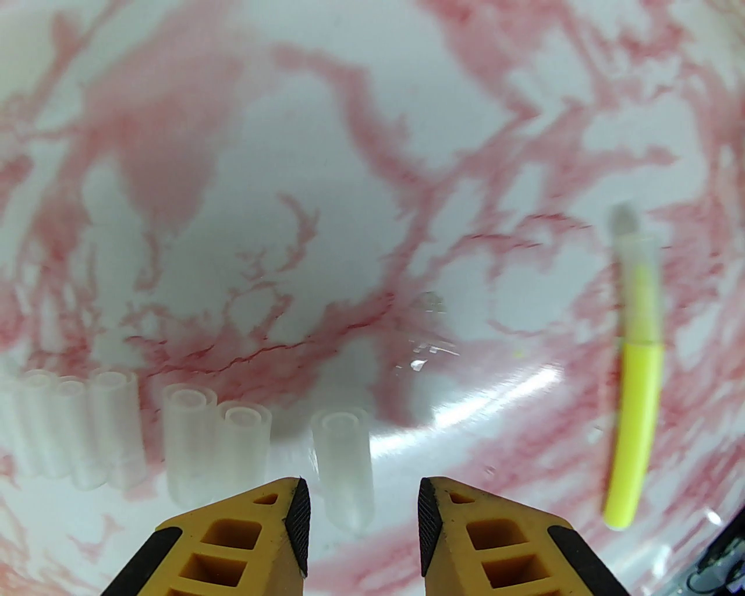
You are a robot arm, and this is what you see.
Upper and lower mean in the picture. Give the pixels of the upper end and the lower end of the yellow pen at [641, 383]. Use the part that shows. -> [636, 233] and [617, 530]
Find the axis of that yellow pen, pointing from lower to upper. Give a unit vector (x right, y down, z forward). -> x=-0.21, y=-0.96, z=-0.18
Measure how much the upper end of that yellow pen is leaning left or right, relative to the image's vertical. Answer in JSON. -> {"direction": "right", "degrees": 4}
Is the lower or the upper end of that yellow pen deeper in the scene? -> Lower.
